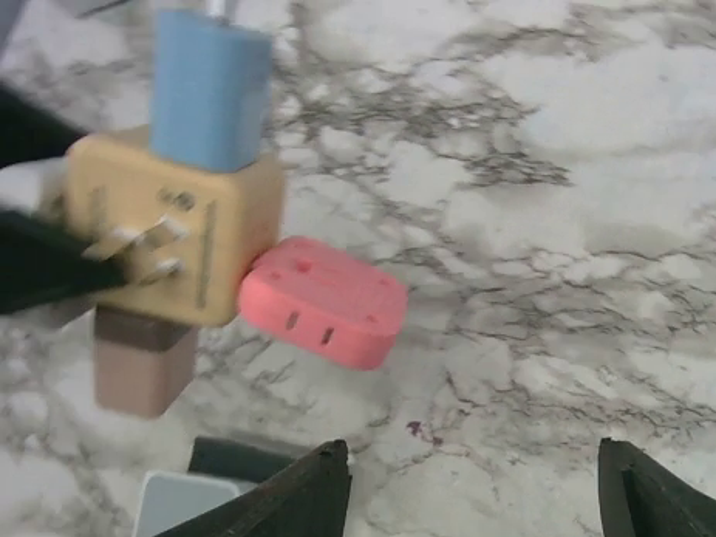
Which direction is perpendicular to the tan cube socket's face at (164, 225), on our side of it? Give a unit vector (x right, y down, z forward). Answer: (-0.16, 0.26, -0.95)
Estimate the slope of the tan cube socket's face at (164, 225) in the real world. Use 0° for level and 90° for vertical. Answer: 40°
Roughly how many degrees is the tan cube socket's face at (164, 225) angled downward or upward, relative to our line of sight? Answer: 13° downward
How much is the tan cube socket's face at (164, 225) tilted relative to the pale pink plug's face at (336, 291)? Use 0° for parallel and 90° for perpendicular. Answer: 78°
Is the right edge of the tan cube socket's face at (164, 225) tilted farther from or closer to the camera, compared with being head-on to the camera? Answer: Closer to the camera
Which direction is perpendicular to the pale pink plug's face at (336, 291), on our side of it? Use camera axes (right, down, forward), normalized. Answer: (0.29, -0.82, -0.49)
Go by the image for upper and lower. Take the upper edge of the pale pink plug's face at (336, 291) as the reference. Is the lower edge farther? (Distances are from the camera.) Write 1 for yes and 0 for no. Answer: 0
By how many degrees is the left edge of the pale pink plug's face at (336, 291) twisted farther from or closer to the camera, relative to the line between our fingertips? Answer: 25° closer to the camera
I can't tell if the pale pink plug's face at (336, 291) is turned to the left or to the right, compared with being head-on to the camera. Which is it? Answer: To the right
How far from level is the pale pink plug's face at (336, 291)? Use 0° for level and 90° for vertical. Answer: 58°
